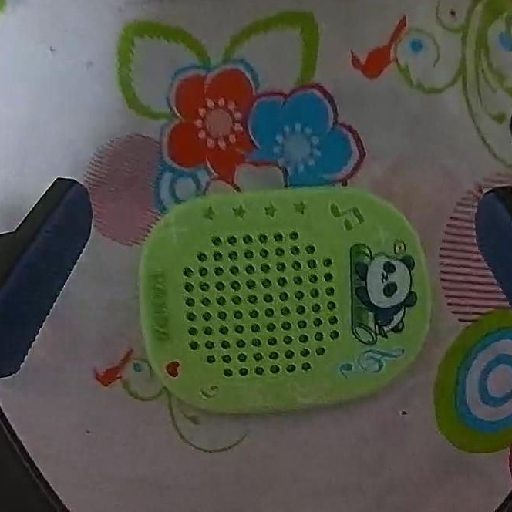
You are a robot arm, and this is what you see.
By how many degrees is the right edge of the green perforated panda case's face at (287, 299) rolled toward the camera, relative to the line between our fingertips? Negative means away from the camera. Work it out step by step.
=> Normal (right, down, forward): [0.03, 0.01, -1.00]
Line between the fingertips: [1.00, 0.01, -0.04]
Result: -3
